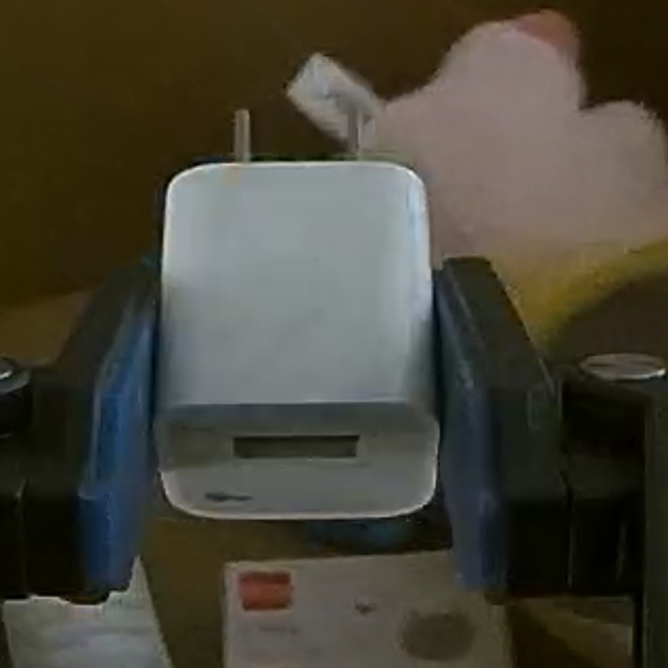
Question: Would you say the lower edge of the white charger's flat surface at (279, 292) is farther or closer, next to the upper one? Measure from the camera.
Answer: Closer.

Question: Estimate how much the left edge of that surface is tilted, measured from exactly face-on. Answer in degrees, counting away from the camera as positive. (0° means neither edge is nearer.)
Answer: 5

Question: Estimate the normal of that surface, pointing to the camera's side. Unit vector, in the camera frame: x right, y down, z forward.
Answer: x=-0.04, y=-0.53, z=-0.85

